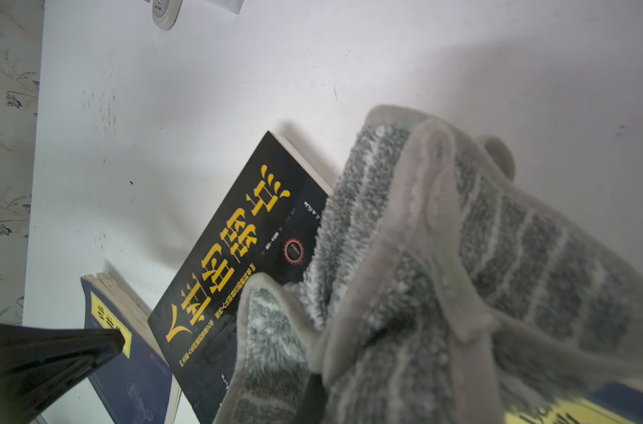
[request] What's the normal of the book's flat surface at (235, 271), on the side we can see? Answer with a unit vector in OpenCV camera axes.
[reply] (-0.48, -0.01, -0.88)
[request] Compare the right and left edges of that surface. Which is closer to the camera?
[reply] the right edge
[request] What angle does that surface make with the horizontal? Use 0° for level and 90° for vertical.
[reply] 2°
